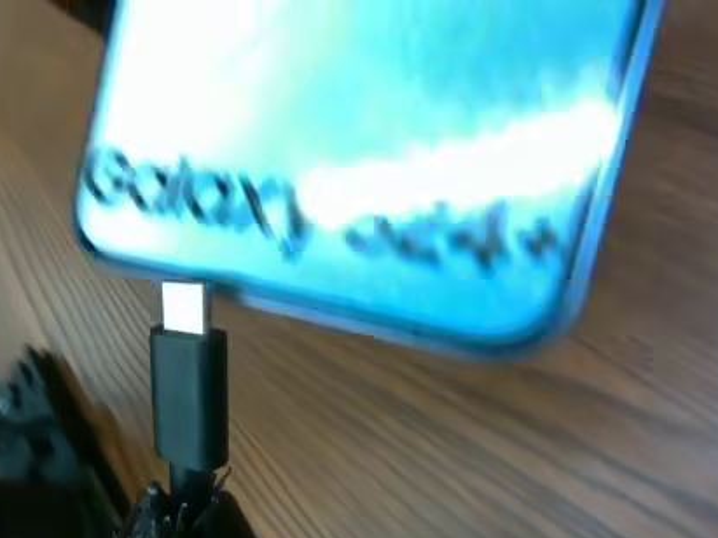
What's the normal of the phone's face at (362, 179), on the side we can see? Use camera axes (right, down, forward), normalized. (-0.24, -0.09, -0.97)
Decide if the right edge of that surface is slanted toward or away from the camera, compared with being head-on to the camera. Toward the camera
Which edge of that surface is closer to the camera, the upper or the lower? The lower edge
